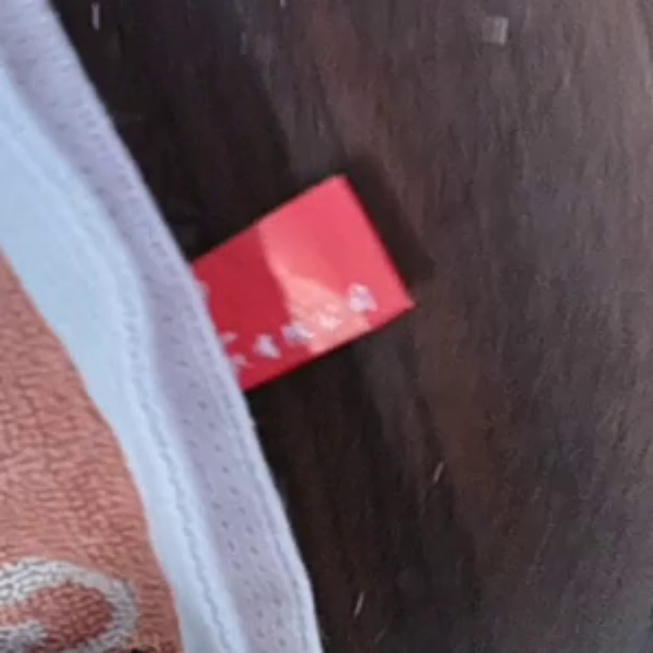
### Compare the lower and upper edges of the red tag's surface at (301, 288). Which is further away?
Lower

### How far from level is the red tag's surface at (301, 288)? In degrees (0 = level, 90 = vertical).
1 degree

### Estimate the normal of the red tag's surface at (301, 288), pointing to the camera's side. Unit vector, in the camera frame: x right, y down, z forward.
x=-0.06, y=0.20, z=-0.98

